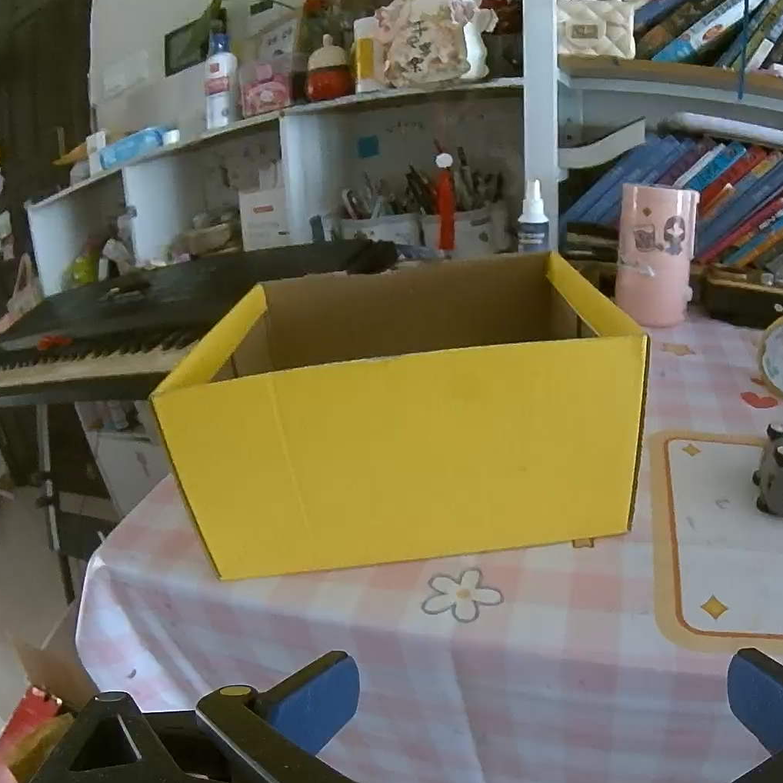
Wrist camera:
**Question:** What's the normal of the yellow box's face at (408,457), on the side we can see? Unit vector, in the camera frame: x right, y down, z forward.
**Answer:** [-0.03, 0.42, -0.91]

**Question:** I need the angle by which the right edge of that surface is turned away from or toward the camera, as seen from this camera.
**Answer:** 0 degrees

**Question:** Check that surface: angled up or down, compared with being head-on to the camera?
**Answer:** down

